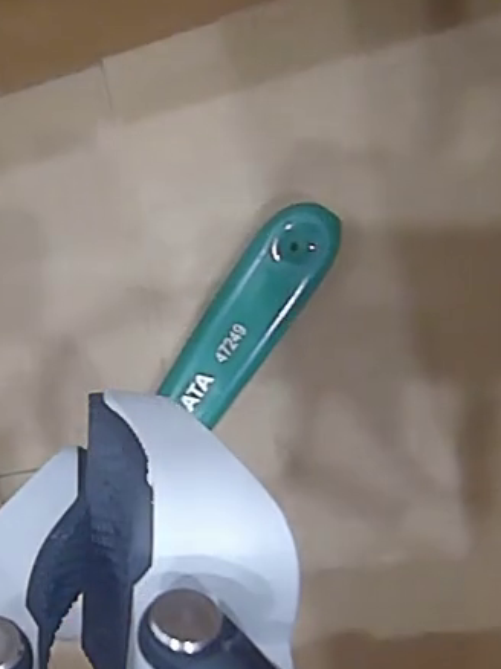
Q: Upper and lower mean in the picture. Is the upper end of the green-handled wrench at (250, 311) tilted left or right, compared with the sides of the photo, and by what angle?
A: 32° right
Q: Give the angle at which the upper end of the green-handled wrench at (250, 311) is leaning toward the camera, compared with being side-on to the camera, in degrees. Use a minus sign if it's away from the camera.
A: 7
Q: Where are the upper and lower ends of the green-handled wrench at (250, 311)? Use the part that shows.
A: (319, 203) and (185, 413)
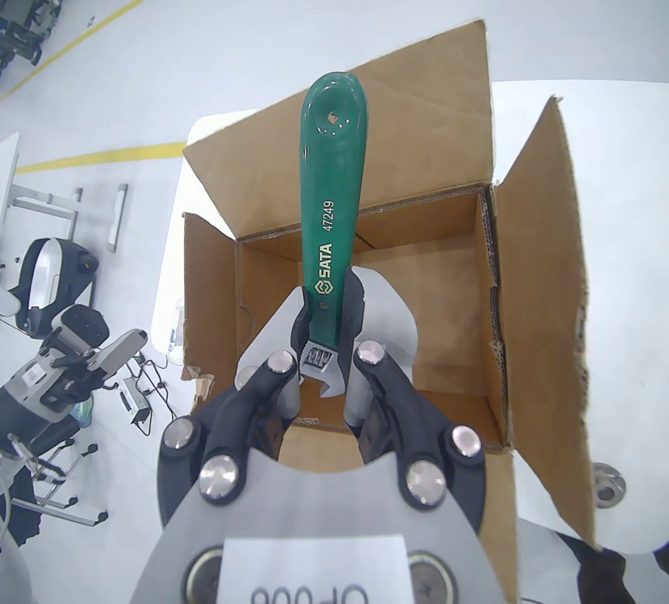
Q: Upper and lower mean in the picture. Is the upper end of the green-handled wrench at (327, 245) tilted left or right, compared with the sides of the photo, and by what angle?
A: 2° right
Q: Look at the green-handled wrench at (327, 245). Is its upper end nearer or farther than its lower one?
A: Nearer
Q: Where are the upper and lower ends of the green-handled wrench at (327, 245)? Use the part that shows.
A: (333, 72) and (321, 395)
